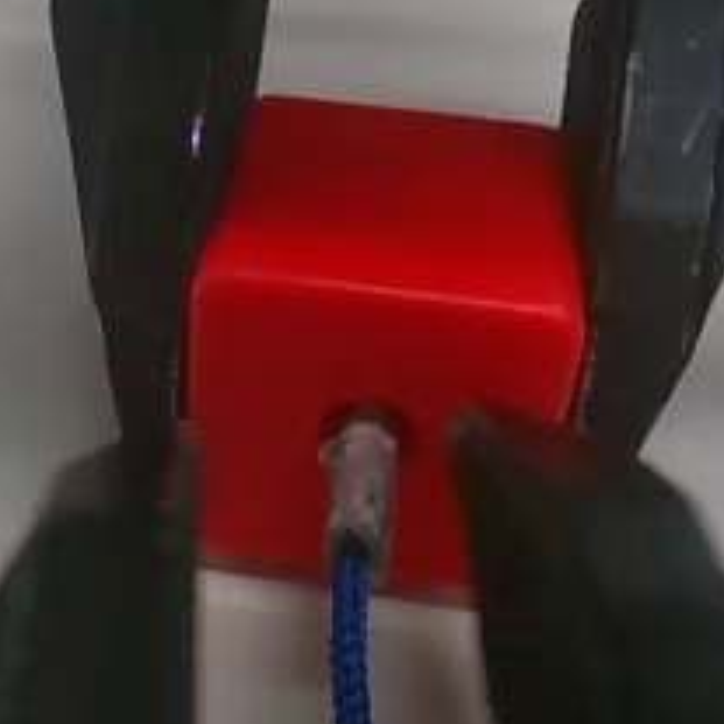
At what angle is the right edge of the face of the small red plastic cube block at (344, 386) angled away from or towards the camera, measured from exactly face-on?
5° towards
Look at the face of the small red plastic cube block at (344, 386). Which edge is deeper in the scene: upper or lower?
lower
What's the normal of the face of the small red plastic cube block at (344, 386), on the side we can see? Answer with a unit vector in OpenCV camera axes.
(-0.06, 0.51, -0.86)
